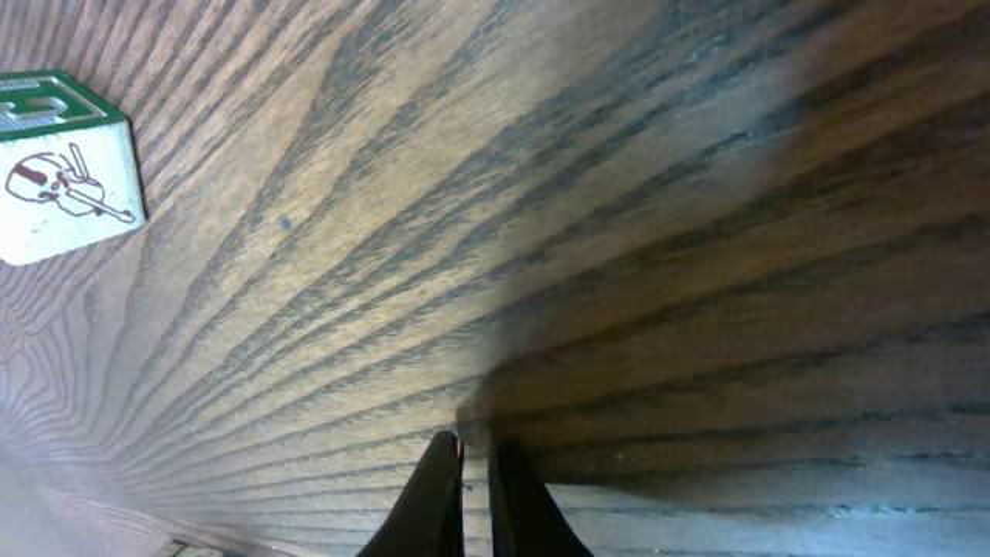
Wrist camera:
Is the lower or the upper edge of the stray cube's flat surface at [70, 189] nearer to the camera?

The upper edge

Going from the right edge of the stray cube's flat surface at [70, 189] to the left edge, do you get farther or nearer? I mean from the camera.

Nearer

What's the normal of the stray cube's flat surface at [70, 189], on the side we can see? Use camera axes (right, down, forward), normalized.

[0.81, 0.52, -0.27]

